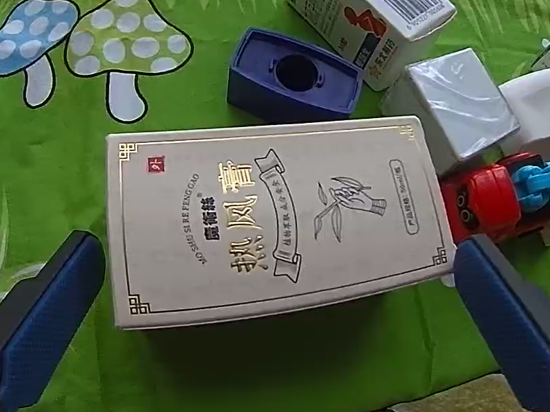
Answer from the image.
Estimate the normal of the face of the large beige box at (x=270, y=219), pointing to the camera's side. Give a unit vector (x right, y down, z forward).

(0.19, -0.27, -0.94)

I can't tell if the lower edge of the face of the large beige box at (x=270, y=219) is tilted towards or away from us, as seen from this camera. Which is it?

Towards us

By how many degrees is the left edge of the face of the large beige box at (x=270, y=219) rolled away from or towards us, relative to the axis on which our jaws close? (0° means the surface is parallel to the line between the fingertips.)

10° towards us

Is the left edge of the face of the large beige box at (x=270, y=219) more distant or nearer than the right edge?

Nearer

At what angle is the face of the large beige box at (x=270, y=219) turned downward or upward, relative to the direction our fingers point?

44° upward

